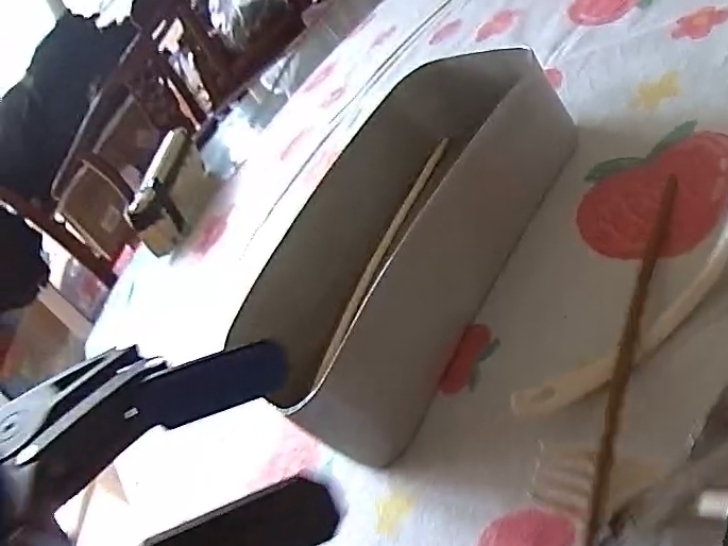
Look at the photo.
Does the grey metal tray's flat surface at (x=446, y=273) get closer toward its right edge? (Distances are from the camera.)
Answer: No.
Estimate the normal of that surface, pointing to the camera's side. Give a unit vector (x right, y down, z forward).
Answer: [0.52, 0.12, -0.85]
